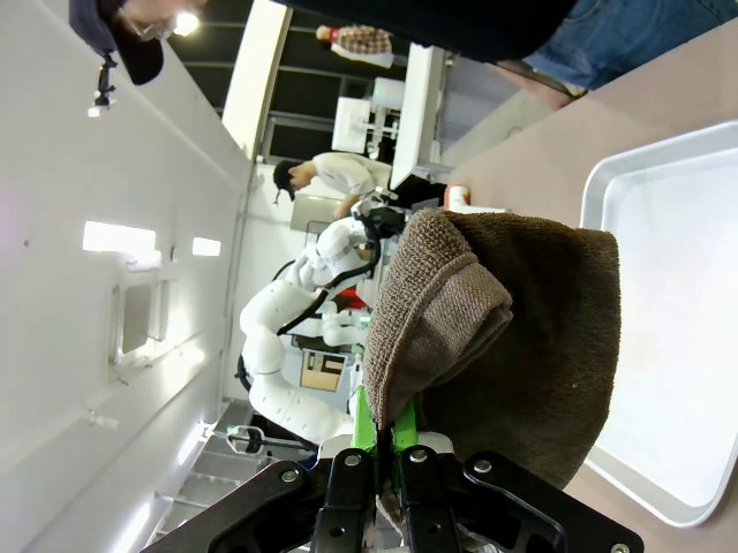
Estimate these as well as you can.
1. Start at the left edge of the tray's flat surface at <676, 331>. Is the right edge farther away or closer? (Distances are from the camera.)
Closer
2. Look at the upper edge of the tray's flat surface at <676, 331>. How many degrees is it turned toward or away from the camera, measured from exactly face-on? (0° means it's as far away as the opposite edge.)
Away from the camera by 6°
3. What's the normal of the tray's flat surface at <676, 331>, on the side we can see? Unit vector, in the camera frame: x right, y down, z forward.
(-0.98, -0.14, -0.12)
